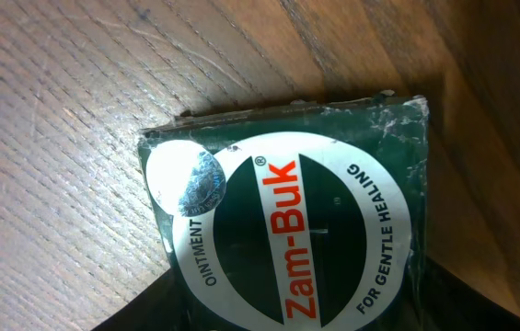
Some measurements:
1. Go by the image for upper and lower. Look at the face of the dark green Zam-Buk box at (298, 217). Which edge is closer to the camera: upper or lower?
The upper edge.
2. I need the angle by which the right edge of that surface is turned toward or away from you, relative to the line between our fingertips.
1° toward me.
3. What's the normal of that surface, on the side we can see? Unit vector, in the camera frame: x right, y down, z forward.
x=-0.13, y=0.26, z=-0.96
